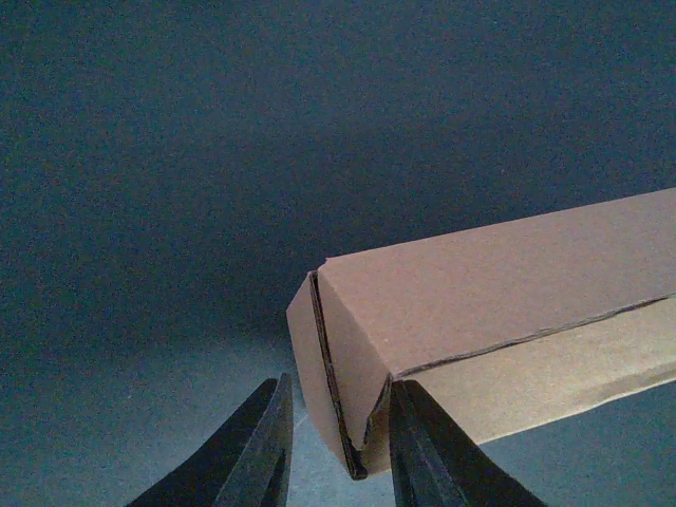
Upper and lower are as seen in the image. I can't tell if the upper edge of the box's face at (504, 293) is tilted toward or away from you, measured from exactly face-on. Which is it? Away from me.
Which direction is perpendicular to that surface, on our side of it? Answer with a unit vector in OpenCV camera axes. (0.00, -0.84, -0.55)
